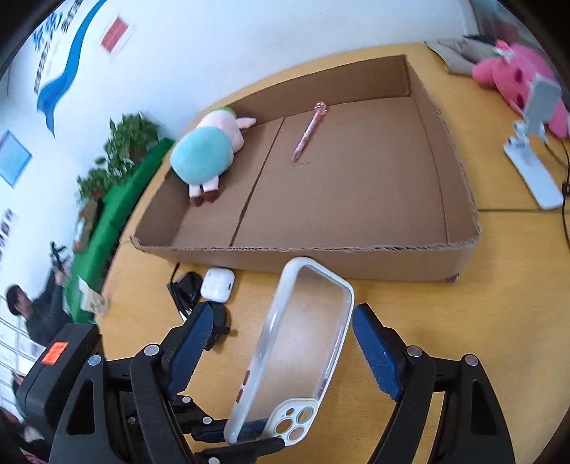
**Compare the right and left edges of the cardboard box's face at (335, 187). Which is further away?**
Left

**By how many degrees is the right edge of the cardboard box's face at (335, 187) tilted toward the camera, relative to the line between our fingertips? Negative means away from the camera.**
28

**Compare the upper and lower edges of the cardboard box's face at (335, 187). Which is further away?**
Upper

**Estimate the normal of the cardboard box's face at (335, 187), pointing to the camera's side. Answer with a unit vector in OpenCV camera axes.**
(-0.45, -0.50, -0.74)

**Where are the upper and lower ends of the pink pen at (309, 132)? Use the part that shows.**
(325, 102) and (292, 162)

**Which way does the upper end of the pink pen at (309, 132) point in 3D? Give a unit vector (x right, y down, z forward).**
(0.40, -0.87, 0.30)

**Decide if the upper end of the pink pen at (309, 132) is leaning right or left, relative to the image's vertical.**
Right

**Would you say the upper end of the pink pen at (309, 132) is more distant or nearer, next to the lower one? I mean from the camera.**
More distant

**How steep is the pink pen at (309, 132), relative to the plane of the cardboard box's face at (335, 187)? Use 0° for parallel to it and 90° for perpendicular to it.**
2°

